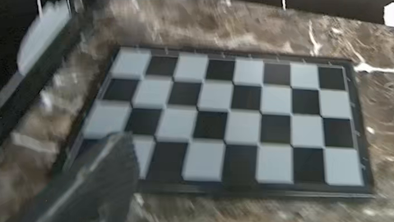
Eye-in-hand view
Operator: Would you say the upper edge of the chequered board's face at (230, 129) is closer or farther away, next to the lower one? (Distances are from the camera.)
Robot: farther away
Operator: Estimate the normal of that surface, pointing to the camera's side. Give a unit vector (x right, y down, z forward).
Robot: (-0.01, -0.59, -0.80)
